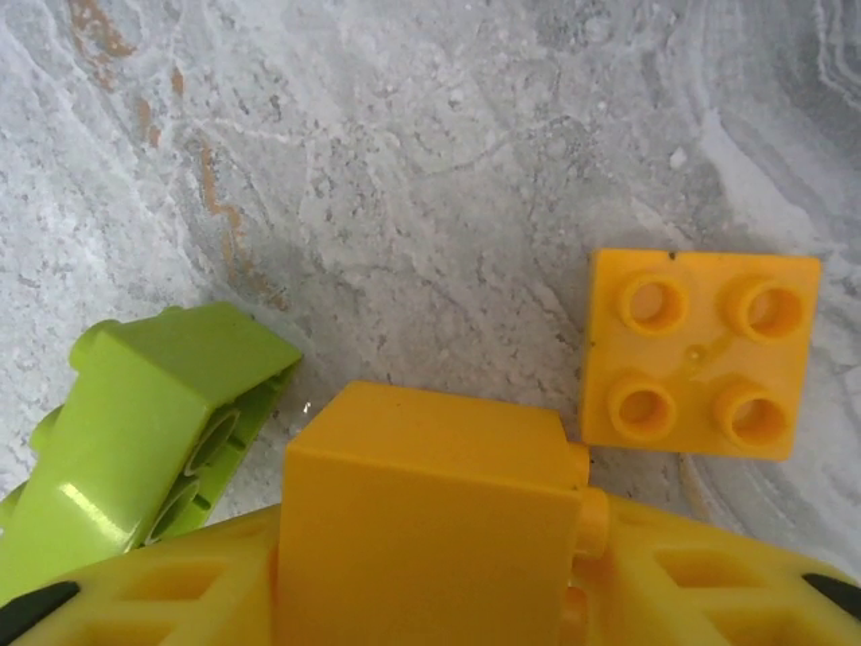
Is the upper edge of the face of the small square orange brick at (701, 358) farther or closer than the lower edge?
closer
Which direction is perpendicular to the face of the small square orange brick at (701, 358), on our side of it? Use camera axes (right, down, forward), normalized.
(-0.13, 0.12, -0.98)
